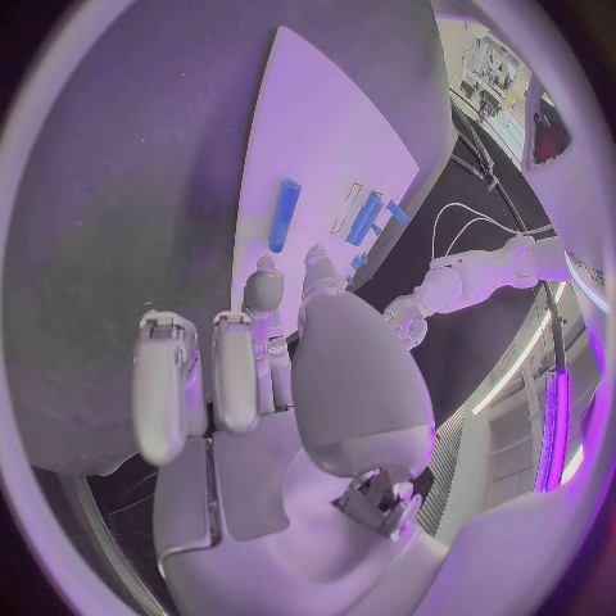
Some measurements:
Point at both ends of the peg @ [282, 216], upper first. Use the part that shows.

[292, 180] and [273, 252]

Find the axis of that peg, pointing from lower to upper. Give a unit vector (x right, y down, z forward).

[0.36, -0.57, -0.74]

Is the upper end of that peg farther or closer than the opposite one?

closer

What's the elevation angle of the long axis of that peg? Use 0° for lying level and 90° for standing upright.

0 degrees

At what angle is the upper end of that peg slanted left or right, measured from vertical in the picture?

15 degrees right

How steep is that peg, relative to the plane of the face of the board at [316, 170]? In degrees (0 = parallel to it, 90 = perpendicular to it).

1 degree

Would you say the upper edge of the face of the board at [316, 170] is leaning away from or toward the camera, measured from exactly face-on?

toward

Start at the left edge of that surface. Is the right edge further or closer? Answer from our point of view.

further

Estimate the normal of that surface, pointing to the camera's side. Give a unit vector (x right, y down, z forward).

[0.63, 0.72, -0.28]

